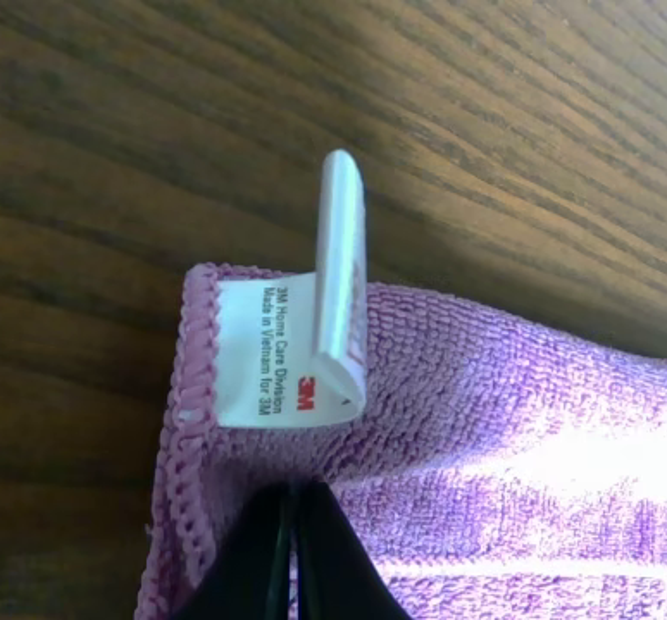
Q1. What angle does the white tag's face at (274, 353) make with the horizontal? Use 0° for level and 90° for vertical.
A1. 33°

